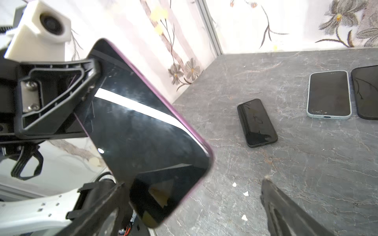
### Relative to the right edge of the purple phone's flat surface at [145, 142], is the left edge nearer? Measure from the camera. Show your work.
Normal (right, down, forward): [-0.37, -0.05, -0.93]
Result: No

